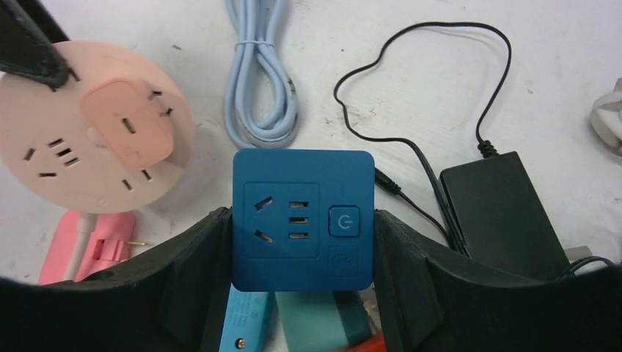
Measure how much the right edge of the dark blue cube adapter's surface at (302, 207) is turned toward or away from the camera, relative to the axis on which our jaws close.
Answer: Away by 3 deg.
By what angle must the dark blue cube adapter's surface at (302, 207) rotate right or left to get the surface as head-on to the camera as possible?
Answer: Turn it left by 2 deg.
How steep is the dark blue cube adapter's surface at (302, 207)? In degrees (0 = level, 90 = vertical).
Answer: 26 deg.
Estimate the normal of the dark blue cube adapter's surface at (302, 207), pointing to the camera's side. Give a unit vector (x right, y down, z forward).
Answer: x=0.07, y=-0.02, z=-1.00
